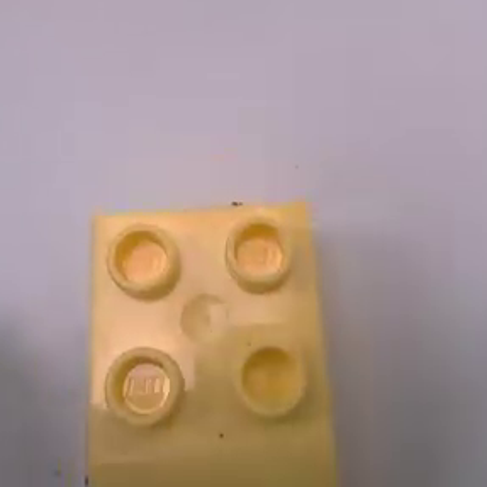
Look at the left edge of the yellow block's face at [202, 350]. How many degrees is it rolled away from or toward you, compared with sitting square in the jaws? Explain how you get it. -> Normal (right, down, forward): [0.01, -0.23, -0.97]
Line between the fingertips: [1.00, -0.01, -0.01]
Result: 1 deg toward.
